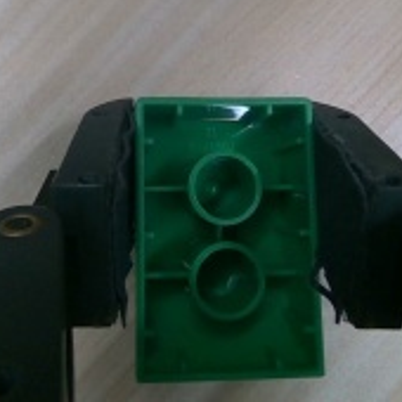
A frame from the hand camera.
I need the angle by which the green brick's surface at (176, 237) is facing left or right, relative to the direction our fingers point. 4 degrees right
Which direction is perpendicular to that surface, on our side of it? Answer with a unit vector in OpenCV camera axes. x=0.12, y=-0.06, z=-0.99
